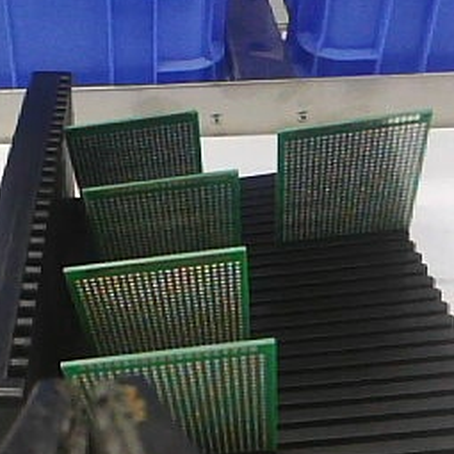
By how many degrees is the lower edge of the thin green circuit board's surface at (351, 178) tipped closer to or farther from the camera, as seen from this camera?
Farther by 47 deg.
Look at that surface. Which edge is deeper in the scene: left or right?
Right.
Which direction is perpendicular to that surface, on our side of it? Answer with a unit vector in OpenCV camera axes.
[0.17, 0.74, -0.65]
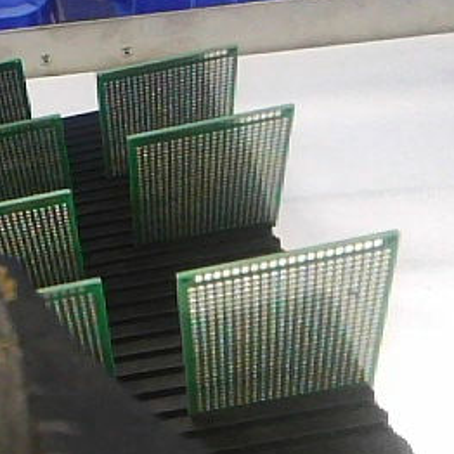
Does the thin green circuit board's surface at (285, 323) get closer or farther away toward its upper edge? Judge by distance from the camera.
Closer.
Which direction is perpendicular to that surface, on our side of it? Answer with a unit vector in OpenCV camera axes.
[0.33, 0.69, -0.65]
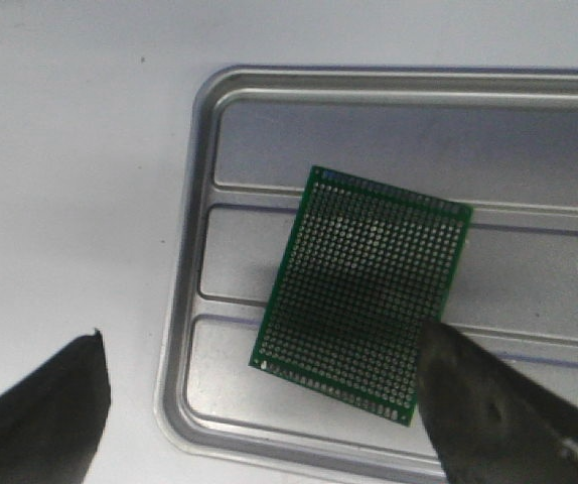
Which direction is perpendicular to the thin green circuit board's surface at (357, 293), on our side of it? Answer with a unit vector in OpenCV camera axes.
[-0.13, -0.14, -0.98]
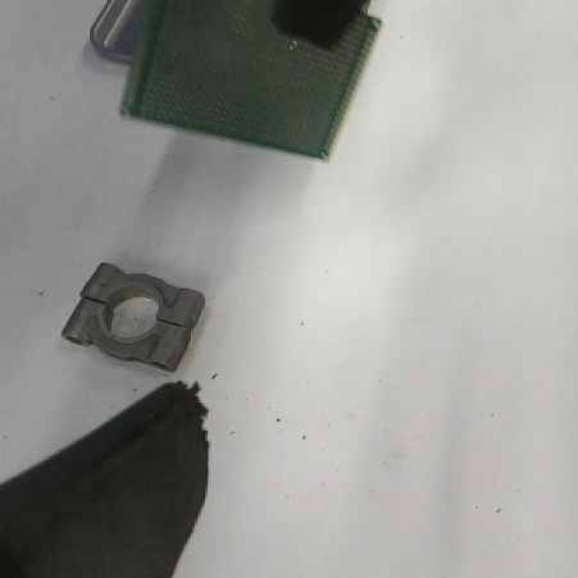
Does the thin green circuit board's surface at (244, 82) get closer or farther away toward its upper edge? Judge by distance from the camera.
Closer.
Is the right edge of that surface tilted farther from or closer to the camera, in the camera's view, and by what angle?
Farther by 18 deg.
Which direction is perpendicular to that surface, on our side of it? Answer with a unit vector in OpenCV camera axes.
[0.36, 0.50, -0.79]
